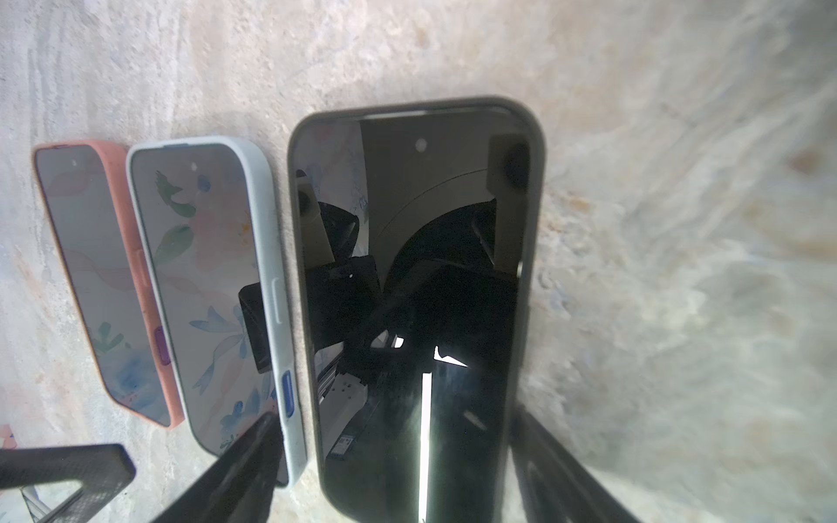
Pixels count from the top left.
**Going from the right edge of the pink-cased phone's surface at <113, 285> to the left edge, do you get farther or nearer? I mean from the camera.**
Farther

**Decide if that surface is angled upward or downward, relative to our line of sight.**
Down

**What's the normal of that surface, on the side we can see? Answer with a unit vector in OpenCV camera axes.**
x=-0.32, y=0.26, z=-0.91

